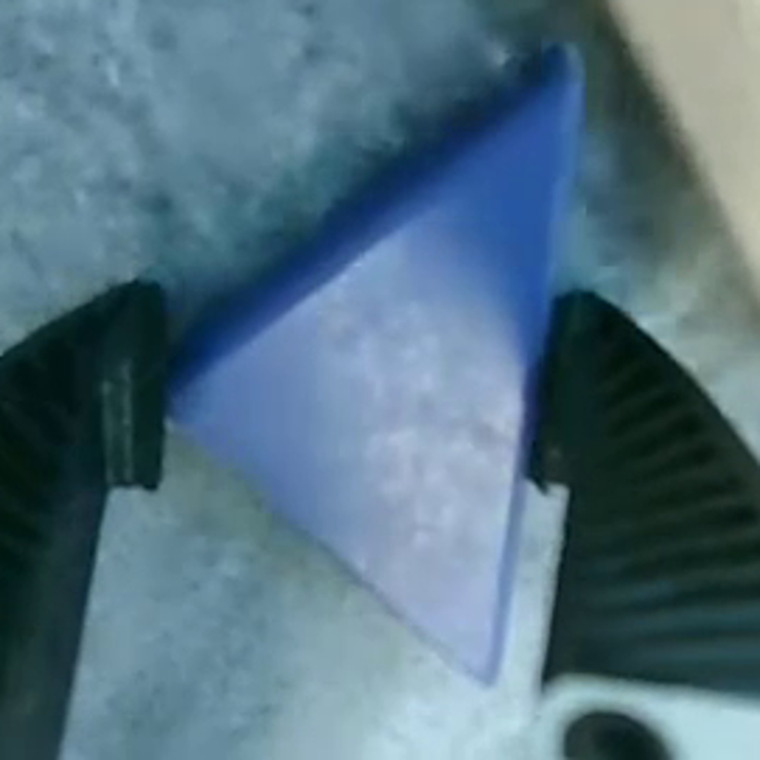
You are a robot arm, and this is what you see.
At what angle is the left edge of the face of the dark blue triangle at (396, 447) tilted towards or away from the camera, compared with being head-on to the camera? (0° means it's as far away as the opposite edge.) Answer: 5 degrees towards
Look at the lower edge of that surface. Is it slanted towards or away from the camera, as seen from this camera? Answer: away
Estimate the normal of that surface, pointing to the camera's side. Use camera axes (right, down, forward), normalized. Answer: [0.06, 0.57, -0.82]
